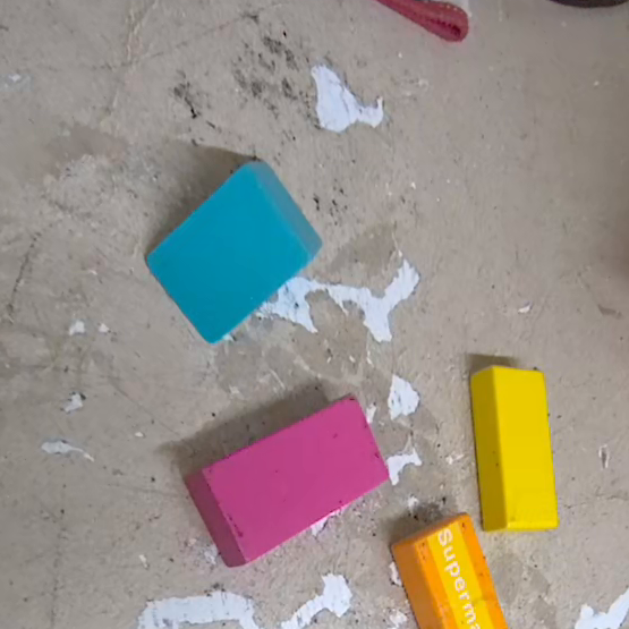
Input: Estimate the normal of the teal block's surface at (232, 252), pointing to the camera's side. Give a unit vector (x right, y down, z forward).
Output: [-0.09, 0.15, -0.98]
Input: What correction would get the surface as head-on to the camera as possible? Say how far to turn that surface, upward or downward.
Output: turn it 5 degrees up
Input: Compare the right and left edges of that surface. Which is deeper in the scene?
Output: left
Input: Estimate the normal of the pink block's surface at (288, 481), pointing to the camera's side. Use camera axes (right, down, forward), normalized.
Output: [0.51, -0.31, -0.80]
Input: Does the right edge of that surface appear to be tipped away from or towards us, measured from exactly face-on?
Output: away
